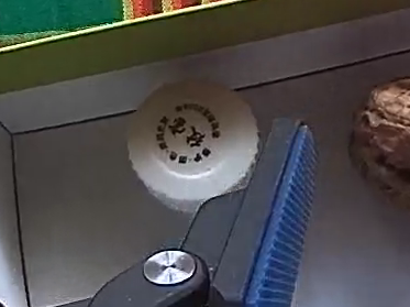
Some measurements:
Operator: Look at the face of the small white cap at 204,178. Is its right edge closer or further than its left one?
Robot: Closer
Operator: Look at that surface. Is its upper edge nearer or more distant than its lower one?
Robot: More distant
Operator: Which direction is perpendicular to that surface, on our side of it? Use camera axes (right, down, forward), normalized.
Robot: x=-0.15, y=-0.32, z=-0.94
